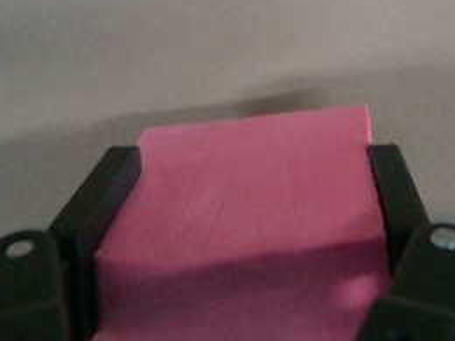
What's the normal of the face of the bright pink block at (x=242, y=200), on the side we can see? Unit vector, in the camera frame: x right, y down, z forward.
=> (-0.13, -0.84, -0.53)
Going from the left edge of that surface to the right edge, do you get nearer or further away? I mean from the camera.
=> Nearer
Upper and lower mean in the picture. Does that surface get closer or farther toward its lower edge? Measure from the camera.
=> Closer
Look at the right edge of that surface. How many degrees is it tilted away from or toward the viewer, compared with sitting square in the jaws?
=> Toward the viewer by 5°
